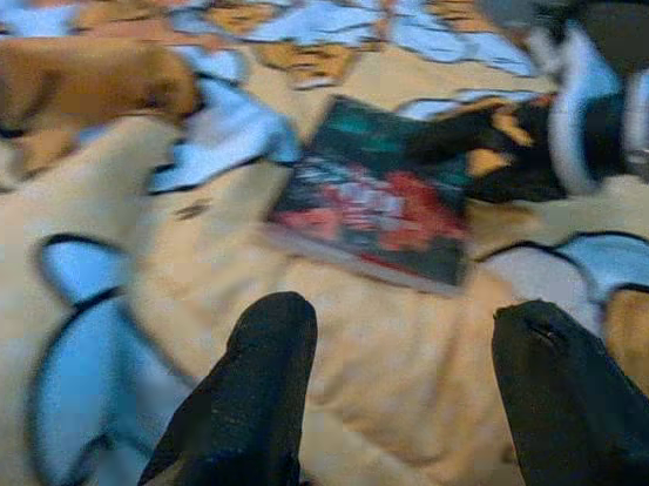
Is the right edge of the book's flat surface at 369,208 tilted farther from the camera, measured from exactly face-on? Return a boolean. True
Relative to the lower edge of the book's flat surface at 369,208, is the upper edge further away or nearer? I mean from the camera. Further away
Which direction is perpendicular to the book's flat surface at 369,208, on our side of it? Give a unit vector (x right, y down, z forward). x=0.17, y=-0.70, z=-0.70
